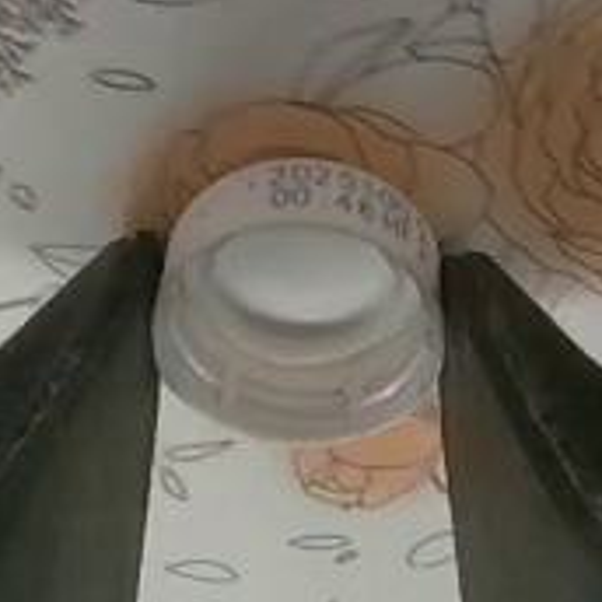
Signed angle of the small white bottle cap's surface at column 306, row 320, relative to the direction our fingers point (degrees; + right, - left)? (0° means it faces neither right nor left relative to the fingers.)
3
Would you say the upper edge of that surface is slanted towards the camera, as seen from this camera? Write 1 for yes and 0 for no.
1
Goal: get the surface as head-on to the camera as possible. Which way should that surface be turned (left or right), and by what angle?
Turn it left by 2°
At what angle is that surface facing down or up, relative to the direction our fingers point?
Up by 29°
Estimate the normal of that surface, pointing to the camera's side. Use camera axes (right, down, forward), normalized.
(0.03, 0.48, -0.87)
